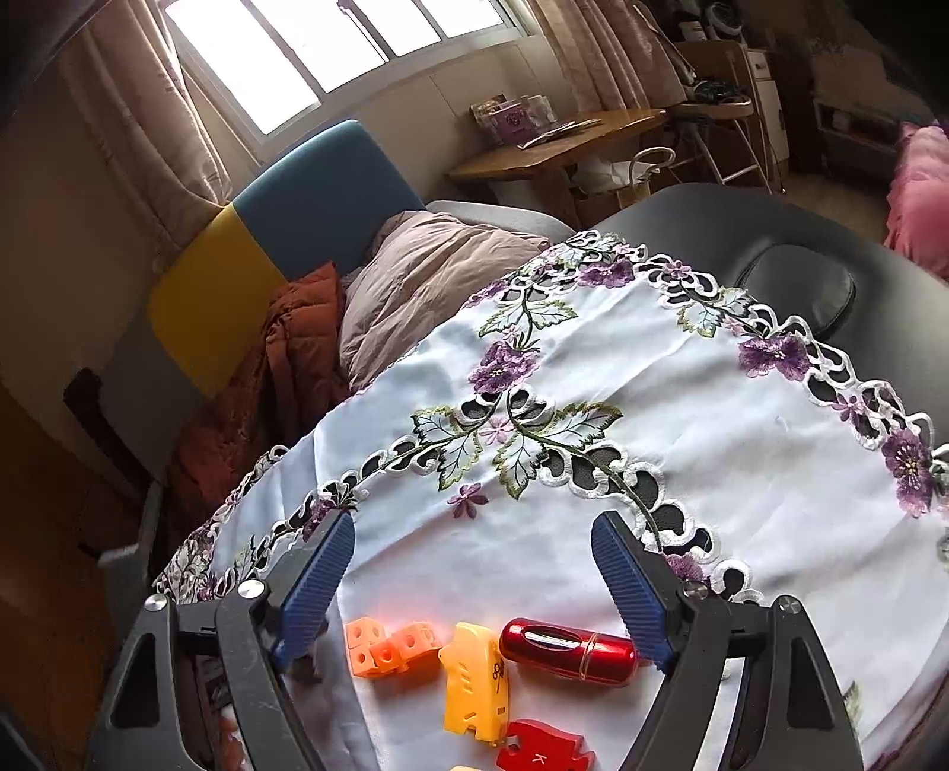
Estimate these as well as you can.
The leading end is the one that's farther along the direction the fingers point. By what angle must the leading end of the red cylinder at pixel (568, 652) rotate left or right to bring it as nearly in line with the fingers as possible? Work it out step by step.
Ends: left (501, 634); right (636, 665)
Axis, right to left (right, down, forward): [-0.80, 0.09, 0.60]
Fingers: [-0.01, -0.18, 0.98]
Result: turn it 54 degrees right

